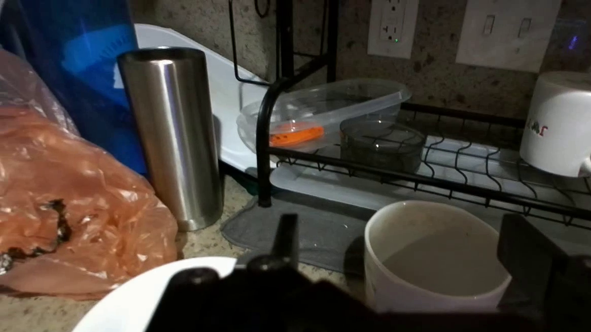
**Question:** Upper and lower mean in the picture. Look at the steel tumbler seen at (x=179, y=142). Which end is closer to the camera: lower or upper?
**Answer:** Upper.

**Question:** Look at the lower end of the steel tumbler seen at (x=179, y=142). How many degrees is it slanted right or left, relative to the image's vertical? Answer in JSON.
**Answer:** {"direction": "right", "degrees": 12}

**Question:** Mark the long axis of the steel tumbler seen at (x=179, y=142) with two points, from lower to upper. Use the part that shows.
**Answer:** (x=198, y=229) and (x=158, y=47)

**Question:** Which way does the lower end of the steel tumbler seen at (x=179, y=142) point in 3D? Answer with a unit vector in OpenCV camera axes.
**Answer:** x=0.04, y=0.88, z=0.47

